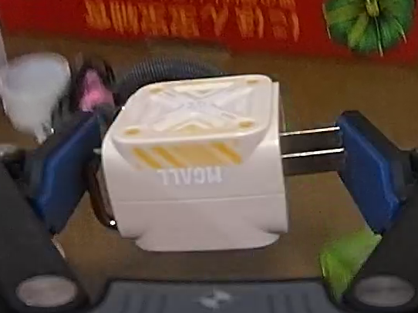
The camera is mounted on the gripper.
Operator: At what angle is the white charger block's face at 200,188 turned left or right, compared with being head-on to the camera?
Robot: 5 degrees left
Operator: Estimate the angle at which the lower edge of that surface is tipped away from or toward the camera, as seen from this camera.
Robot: 26 degrees away
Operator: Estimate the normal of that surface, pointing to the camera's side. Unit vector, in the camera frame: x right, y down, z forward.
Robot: [-0.07, 0.39, -0.92]
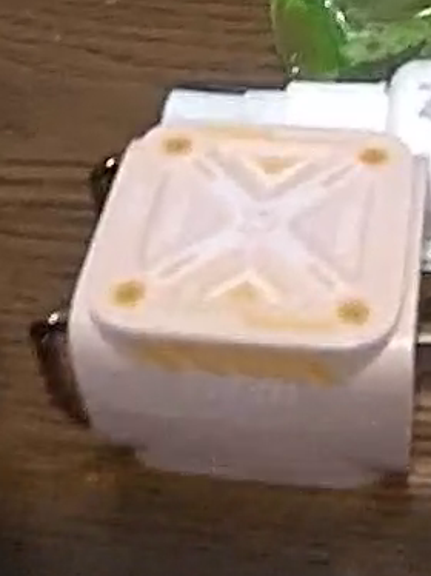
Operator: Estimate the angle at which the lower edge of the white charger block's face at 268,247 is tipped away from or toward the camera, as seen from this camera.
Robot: 42 degrees toward
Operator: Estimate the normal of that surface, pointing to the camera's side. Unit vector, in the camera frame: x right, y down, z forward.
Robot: [-0.11, -0.64, -0.76]
